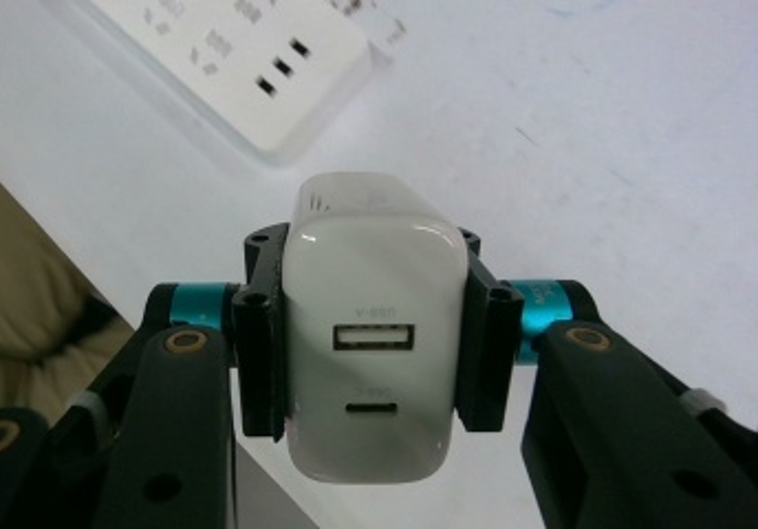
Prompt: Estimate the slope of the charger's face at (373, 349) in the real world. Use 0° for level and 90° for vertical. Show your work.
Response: Normal (right, down, forward): [0.11, 0.30, -0.95]
Up: [-0.05, -0.10, -0.99]
Result: 25°

